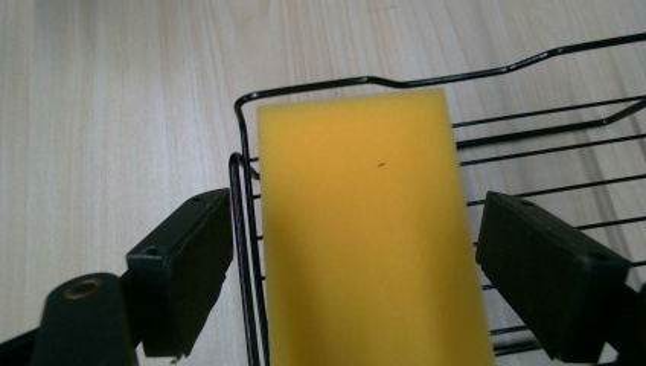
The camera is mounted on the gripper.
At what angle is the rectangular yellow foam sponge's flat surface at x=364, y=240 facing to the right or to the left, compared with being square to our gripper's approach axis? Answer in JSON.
{"direction": "left", "degrees": 3}
